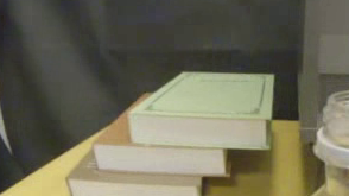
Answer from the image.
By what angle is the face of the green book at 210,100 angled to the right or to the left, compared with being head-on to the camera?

3° to the left

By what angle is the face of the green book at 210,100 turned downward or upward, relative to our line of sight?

73° upward

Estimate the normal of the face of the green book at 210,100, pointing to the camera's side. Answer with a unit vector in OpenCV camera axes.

(-0.04, -0.96, -0.28)

